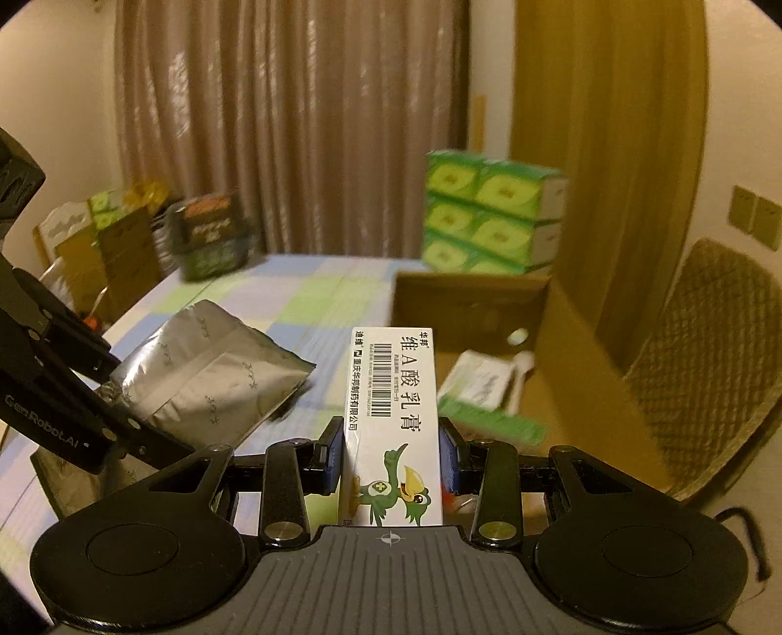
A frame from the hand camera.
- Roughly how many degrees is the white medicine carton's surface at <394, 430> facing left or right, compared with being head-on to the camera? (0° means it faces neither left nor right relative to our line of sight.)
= Left by 1 degree
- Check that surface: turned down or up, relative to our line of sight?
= Up
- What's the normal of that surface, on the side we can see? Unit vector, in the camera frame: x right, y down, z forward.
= x=-0.03, y=-0.66, z=-0.75
